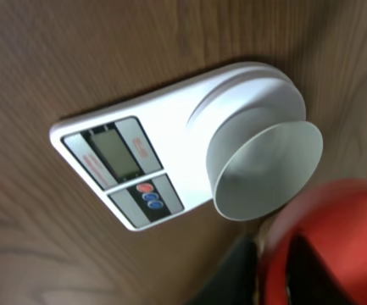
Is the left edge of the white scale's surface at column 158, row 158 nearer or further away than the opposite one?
nearer
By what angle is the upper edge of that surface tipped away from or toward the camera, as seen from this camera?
43 degrees toward the camera
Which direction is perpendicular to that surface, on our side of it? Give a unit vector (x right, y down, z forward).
(0.19, 0.67, -0.72)
